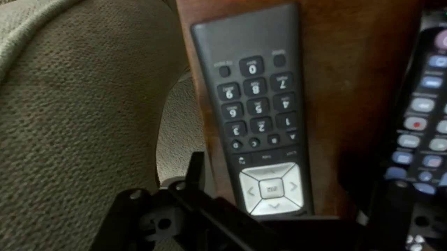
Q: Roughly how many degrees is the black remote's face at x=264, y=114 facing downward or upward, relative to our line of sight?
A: 19 degrees downward
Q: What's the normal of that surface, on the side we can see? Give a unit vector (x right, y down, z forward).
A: [-0.08, 0.36, -0.93]
